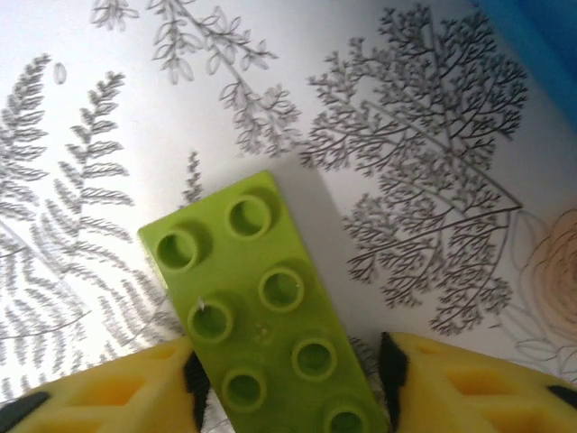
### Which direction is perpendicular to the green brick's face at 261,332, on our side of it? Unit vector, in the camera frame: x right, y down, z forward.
[0.00, 0.08, -1.00]

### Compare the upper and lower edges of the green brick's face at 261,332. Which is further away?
lower

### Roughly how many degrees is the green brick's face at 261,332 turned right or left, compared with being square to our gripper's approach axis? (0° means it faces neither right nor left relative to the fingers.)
0°

